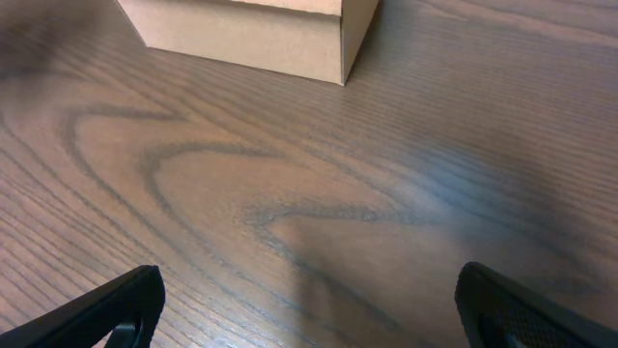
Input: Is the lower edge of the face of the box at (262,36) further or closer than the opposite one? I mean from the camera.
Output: Further.
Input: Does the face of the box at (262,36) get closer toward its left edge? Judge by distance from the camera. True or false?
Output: False.
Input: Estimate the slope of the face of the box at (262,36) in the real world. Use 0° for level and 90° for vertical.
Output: 88 degrees.
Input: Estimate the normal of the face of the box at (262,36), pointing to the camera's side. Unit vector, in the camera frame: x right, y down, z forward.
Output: x=-0.34, y=0.86, z=-0.38
